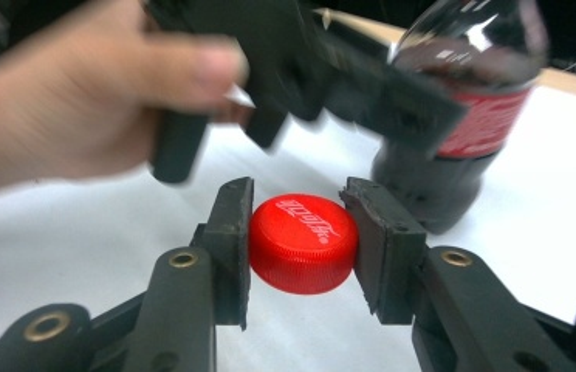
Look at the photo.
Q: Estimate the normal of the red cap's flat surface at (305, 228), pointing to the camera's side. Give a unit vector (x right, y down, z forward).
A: [0.07, -0.84, -0.54]
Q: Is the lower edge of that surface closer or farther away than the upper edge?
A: closer
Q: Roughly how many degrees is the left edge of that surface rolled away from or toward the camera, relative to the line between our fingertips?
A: 2° toward
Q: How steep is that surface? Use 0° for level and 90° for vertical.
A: 12°
